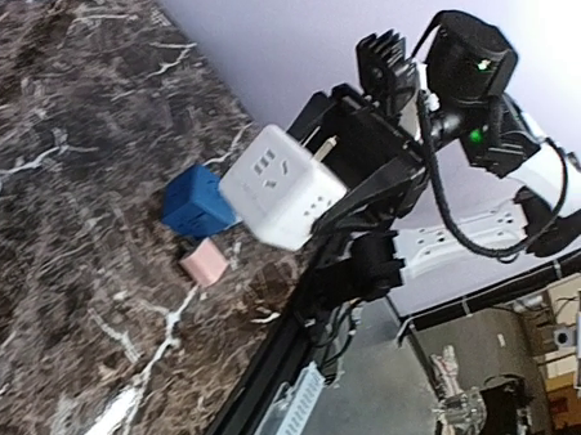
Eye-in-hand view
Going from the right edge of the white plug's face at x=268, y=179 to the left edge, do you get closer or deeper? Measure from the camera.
Deeper
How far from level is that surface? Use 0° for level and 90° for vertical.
79°
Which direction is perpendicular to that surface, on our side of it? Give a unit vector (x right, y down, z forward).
(-0.42, -0.20, -0.89)
